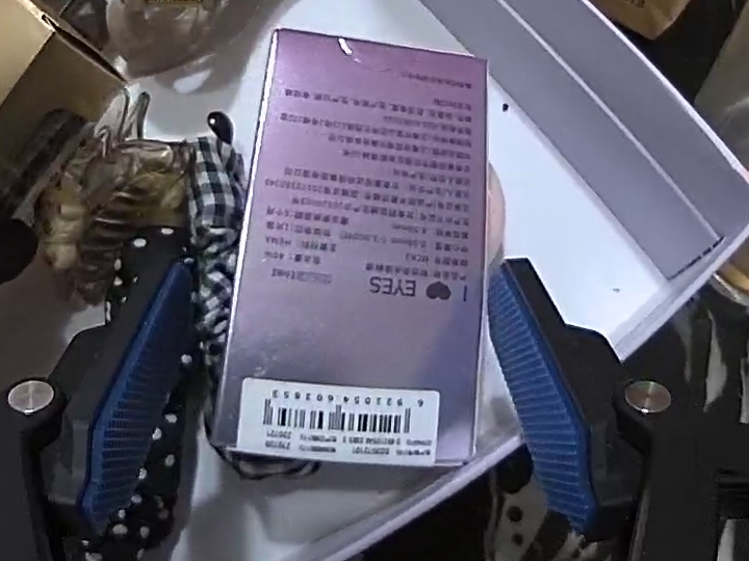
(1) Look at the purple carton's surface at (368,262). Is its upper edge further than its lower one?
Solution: yes
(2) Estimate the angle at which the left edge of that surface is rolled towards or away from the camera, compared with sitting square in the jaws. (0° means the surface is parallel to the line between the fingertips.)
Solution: towards by 2°
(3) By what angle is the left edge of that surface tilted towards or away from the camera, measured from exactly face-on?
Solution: towards by 5°
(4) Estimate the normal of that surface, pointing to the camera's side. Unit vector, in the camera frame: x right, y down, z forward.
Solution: (0.10, -0.28, -0.95)
